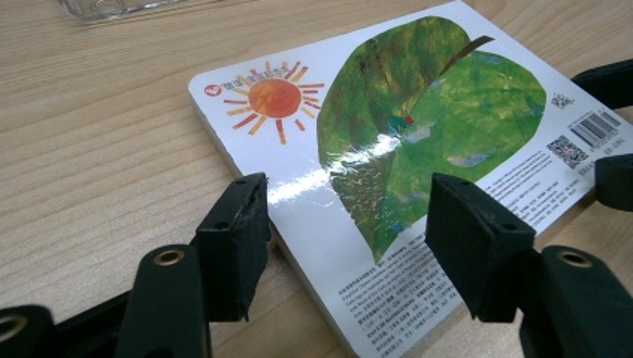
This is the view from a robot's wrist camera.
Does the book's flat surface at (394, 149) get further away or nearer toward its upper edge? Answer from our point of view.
Further away
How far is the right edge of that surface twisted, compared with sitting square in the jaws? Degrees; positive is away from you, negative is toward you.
7
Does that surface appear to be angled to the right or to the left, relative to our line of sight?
Right
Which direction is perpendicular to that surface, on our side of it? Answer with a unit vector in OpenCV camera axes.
[0.11, -0.51, -0.85]
